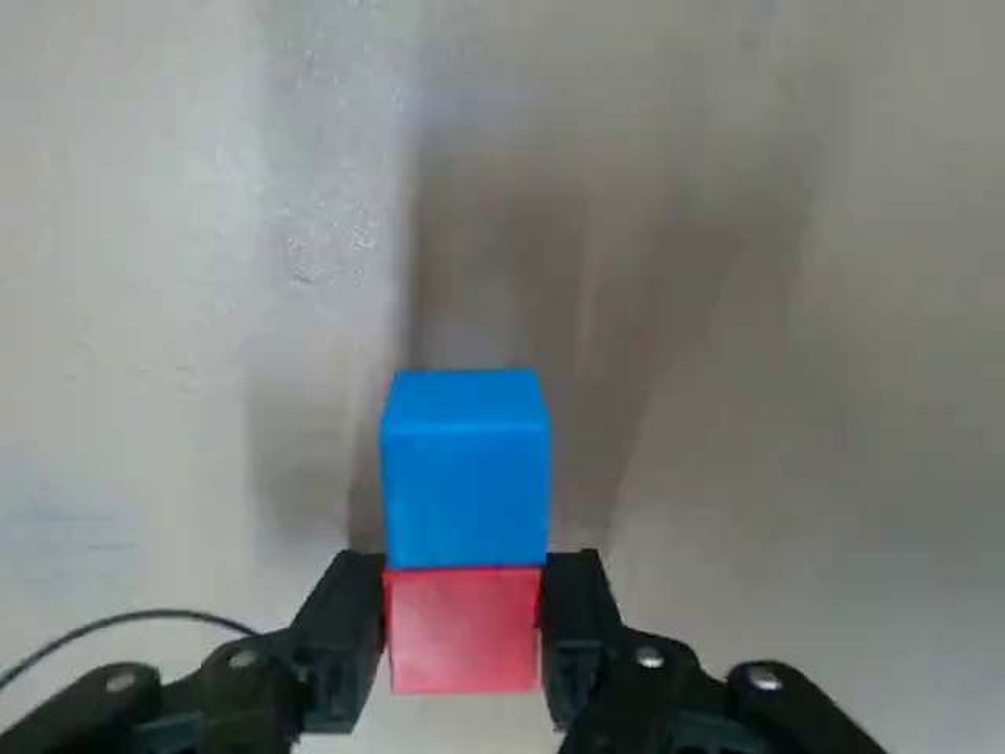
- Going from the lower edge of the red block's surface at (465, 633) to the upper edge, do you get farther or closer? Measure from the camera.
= Closer
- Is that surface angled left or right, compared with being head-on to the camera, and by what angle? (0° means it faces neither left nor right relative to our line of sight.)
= Right by 1°
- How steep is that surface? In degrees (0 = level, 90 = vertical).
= 4°
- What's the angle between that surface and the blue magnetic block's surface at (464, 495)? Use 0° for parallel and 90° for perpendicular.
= 1°
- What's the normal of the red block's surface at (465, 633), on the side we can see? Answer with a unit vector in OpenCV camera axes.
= (0.06, 0.25, -0.97)
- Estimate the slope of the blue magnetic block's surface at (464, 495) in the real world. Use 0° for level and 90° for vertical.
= 3°
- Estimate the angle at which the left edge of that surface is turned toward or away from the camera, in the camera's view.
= 0°
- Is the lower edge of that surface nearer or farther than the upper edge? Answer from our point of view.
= Farther
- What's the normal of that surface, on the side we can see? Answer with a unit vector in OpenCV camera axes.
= (0.06, 0.27, -0.96)
